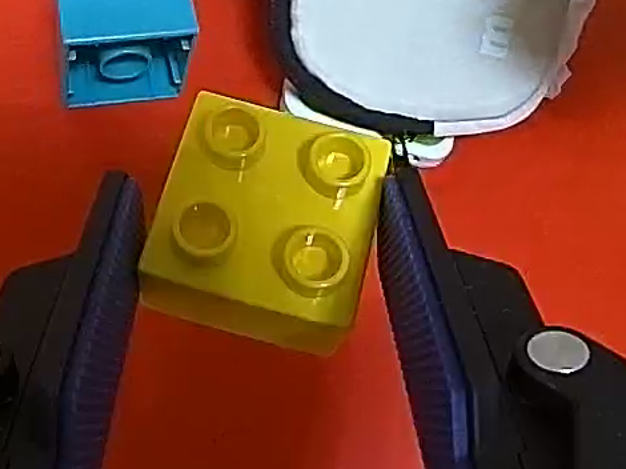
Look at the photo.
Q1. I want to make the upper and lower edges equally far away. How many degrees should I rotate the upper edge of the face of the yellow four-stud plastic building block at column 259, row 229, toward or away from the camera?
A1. Turn it toward the camera by 20 deg.

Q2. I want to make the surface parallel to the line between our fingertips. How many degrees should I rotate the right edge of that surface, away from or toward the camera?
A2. Turn it toward the camera by 6 deg.

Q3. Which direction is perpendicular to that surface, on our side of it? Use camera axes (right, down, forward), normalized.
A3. (0.17, -0.34, -0.92)

